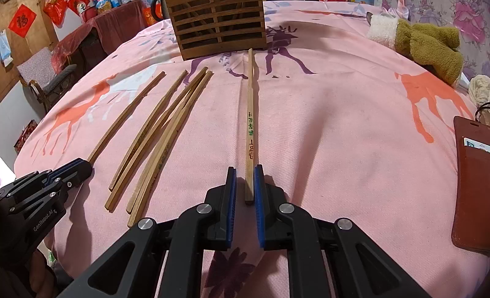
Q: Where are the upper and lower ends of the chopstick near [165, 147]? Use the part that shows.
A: [208, 69] and [130, 227]
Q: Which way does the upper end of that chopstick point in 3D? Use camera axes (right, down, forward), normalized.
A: [0.13, -0.78, 0.61]
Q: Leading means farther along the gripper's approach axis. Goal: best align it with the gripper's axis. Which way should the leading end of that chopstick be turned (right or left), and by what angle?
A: turn it 9° left
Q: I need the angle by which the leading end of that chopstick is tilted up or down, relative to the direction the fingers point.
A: 30° up
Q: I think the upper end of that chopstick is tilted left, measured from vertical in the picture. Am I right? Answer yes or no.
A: no
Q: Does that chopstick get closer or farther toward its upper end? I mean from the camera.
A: farther
